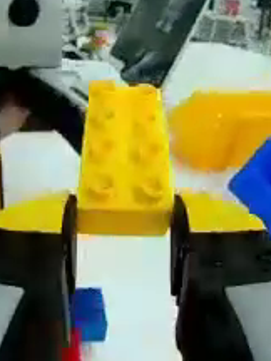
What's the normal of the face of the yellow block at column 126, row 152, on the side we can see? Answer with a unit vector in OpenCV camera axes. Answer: [0.06, -0.64, -0.77]
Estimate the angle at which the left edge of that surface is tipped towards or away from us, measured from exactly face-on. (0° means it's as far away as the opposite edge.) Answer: towards by 3°
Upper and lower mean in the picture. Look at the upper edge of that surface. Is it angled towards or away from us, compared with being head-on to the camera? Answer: away
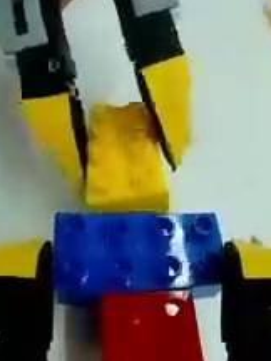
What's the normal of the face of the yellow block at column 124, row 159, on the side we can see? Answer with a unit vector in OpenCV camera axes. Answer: [-0.06, -0.54, -0.84]
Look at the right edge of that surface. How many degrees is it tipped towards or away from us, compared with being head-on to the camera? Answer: towards by 6°
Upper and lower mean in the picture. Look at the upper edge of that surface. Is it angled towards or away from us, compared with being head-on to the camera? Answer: away
